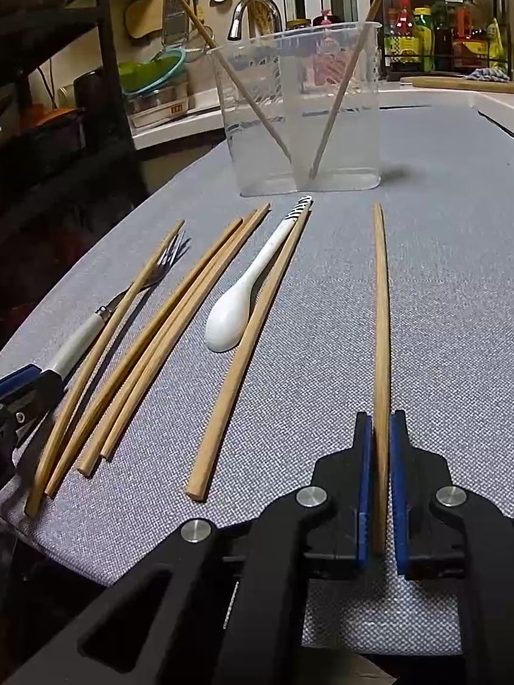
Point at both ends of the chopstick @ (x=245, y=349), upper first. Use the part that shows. (x=310, y=204) and (x=194, y=500)
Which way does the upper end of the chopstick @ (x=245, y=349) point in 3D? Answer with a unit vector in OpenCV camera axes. [0.27, -0.69, 0.68]
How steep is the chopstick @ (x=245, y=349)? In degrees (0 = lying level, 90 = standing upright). 0°.
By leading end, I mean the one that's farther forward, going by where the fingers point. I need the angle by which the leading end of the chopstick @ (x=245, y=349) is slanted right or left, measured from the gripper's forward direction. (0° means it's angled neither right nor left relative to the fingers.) Right by 2°.
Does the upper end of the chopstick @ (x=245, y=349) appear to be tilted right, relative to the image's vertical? Yep.
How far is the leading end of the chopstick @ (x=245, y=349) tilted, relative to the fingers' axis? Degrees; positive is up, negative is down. 27
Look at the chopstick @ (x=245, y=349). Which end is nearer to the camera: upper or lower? The lower end.
